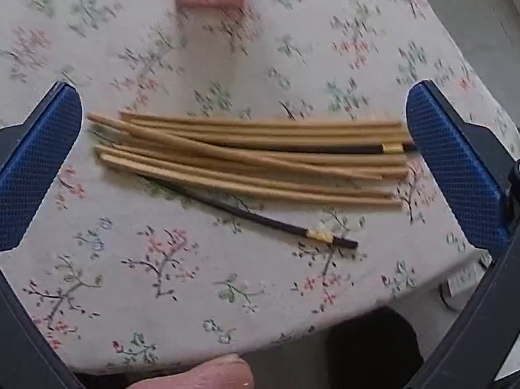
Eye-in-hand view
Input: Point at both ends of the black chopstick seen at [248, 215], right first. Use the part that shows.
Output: [358, 245] and [141, 174]
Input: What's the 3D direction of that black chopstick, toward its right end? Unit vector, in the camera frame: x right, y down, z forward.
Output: (0.94, 0.33, 0.03)
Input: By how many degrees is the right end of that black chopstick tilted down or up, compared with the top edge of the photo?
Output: 18° down
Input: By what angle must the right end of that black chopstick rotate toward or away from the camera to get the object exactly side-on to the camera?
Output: turn it 1° toward the camera
